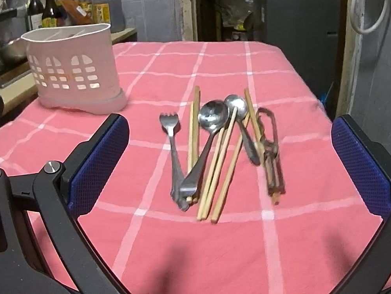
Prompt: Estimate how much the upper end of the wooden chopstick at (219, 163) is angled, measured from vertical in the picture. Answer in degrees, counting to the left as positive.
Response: -16

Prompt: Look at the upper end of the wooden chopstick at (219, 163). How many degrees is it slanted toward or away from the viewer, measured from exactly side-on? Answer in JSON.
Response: {"direction": "away", "degrees": 49}

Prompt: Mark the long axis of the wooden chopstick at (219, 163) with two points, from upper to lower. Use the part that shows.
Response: (235, 107) and (203, 219)

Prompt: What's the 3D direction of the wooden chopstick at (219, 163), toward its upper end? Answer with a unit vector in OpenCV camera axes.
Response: (0.28, -0.62, 0.74)

